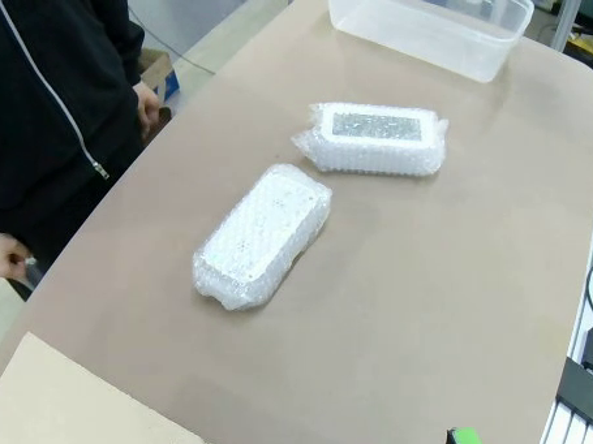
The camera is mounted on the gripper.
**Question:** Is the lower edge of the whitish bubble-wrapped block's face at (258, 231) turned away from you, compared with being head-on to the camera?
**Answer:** no

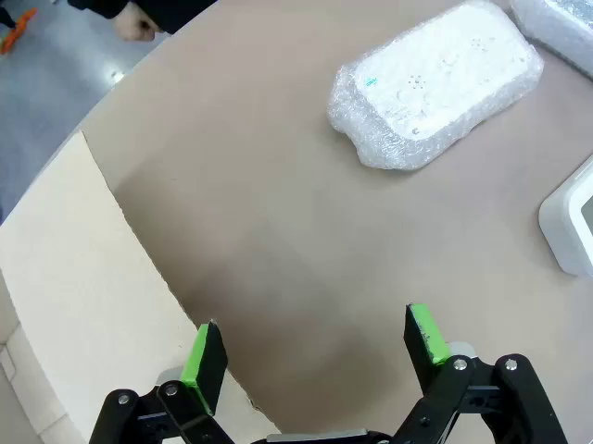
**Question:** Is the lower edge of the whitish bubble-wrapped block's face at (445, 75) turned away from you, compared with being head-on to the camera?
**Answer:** no

